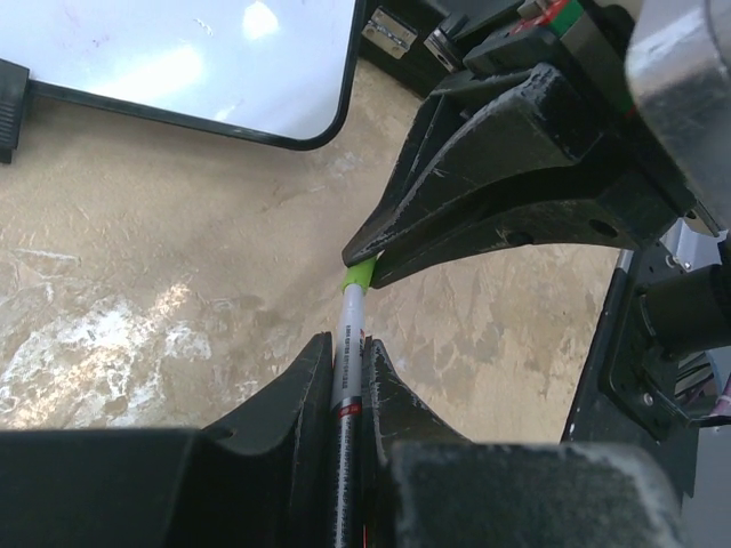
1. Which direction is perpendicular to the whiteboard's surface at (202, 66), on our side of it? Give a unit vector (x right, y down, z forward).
[0.44, 0.24, -0.86]
